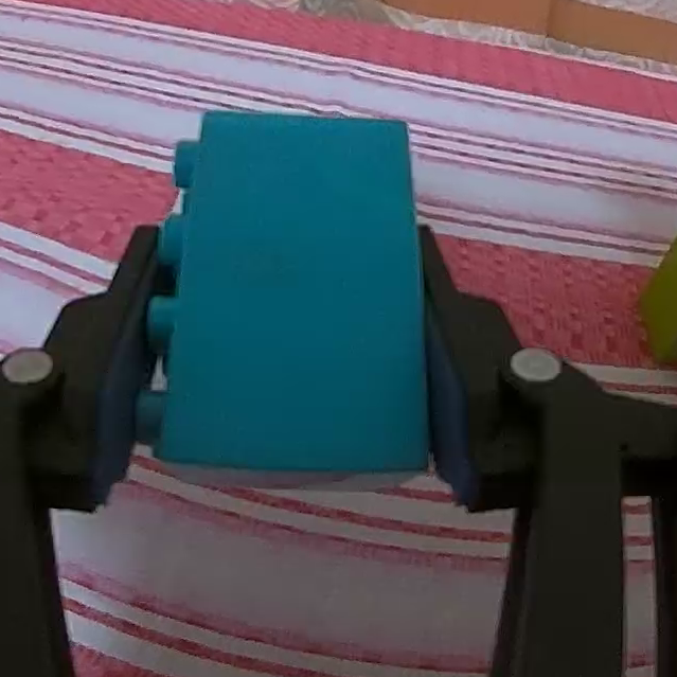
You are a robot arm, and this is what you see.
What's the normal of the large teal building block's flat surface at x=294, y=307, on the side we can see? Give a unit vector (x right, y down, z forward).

x=0.10, y=-0.32, z=-0.94

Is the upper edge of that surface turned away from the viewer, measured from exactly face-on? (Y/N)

Y

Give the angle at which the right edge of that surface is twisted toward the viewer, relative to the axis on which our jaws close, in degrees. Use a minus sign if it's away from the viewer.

0

